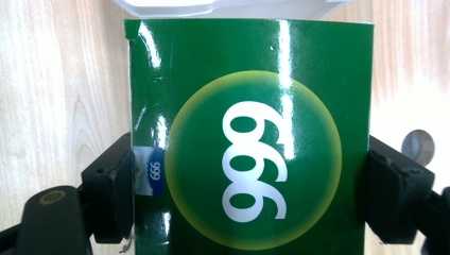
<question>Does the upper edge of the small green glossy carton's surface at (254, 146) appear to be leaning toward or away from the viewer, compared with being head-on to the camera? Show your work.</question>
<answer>Normal (right, down, forward): x=0.01, y=0.09, z=-1.00
Result: toward</answer>
